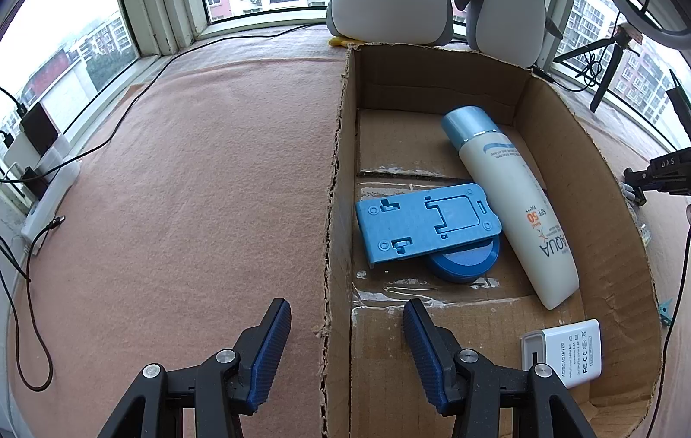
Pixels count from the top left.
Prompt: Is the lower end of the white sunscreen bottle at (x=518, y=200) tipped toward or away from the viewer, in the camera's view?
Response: Toward

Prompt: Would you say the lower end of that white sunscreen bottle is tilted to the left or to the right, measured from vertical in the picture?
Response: Right

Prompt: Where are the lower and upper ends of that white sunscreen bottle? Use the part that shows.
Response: (x=564, y=302) and (x=455, y=108)

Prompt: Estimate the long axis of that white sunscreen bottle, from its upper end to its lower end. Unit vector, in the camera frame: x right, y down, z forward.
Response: [0.32, 0.85, -0.41]

